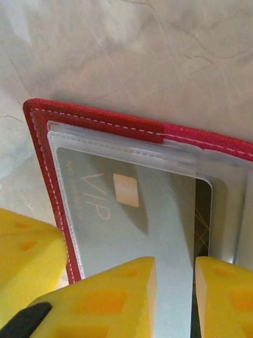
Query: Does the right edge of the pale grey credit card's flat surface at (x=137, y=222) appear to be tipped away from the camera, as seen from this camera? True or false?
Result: false
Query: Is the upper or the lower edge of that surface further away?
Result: the lower edge
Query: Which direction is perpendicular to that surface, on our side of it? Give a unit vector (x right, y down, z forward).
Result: (-0.59, 0.42, -0.69)
